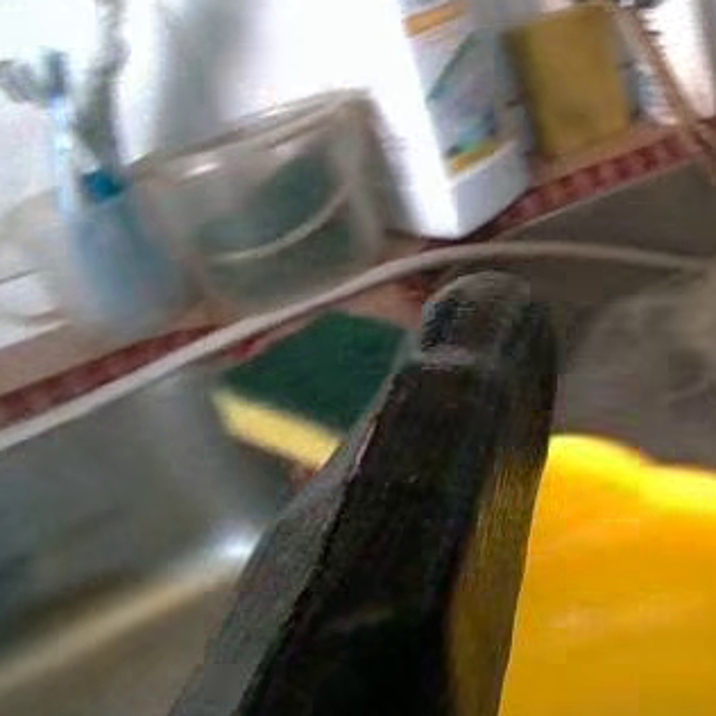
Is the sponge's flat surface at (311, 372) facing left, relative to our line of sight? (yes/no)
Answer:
yes
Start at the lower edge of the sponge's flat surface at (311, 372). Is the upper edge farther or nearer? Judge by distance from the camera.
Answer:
farther
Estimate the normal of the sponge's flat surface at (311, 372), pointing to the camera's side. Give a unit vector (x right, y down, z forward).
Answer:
x=-0.33, y=-0.76, z=-0.56
